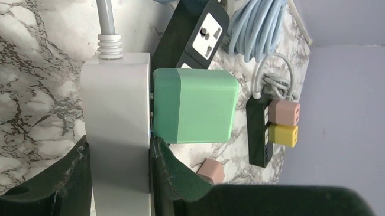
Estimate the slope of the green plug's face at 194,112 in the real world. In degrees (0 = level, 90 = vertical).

46 degrees.

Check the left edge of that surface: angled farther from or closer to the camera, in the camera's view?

Closer to the camera.

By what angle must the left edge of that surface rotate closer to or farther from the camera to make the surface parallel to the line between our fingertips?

Turn it 1 degree closer to the camera.

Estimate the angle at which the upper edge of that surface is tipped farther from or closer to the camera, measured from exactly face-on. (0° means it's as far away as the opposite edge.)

23 degrees closer to the camera.

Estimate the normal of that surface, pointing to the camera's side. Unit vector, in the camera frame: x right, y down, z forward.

[0.19, 0.38, -0.91]

